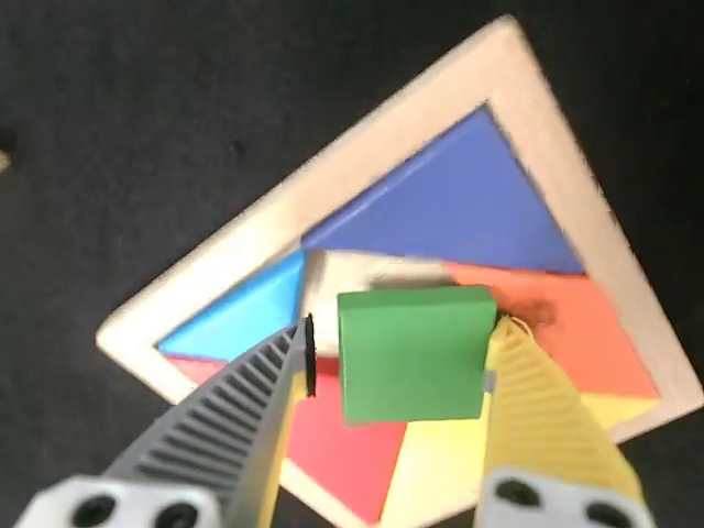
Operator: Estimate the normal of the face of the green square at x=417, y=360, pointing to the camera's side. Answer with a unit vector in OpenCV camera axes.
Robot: [0.03, 0.50, -0.87]
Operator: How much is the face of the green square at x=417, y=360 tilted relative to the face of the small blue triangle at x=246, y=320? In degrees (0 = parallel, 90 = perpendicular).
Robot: 3°
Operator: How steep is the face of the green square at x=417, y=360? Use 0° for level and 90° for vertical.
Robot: 2°
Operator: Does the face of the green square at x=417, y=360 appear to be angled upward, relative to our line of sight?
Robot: no
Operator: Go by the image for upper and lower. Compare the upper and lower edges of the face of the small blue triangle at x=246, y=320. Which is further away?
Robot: lower
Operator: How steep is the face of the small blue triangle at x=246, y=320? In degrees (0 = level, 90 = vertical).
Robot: 2°
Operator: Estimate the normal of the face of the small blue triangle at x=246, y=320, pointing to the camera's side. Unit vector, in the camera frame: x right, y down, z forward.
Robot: [0.03, 0.54, -0.84]
